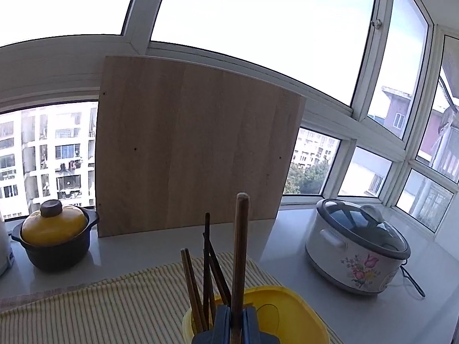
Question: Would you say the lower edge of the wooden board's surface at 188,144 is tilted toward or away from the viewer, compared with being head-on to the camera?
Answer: Away from the viewer

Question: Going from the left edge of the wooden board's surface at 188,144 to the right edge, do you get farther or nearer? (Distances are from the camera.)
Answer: Farther

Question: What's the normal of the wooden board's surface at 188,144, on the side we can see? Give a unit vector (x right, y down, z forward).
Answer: [0.51, 0.28, -0.82]

